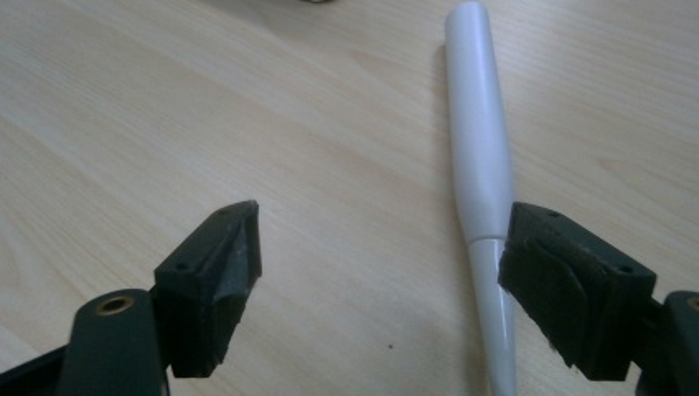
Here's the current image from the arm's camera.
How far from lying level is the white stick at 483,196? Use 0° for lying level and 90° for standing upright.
3 deg
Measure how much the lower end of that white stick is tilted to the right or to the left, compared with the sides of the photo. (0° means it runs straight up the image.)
to the right by 5 deg
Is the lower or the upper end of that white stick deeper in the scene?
the upper end
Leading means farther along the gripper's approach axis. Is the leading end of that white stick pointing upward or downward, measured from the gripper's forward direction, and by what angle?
upward by 44 deg
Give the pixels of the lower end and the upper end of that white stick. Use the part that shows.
499,395 and 466,1
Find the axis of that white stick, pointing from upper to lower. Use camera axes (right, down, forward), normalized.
(-0.11, 0.87, -0.48)
